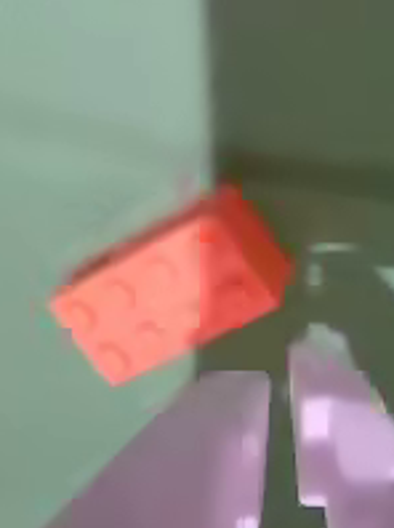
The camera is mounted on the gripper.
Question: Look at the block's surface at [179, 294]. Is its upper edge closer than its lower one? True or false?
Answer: true

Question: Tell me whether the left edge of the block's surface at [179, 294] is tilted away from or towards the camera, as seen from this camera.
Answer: away

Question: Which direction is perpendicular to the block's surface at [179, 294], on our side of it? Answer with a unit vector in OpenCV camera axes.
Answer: (-0.29, 0.45, -0.84)

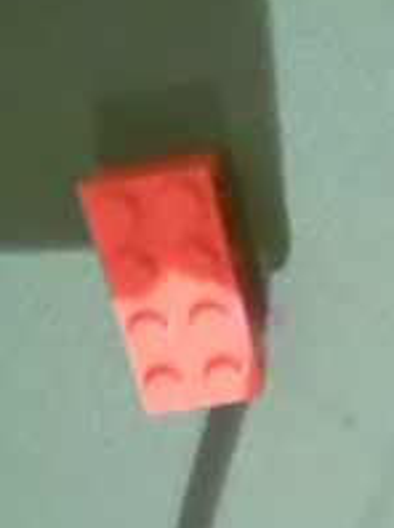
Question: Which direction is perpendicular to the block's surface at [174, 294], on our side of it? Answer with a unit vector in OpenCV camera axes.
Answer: (-0.11, 0.27, -0.96)

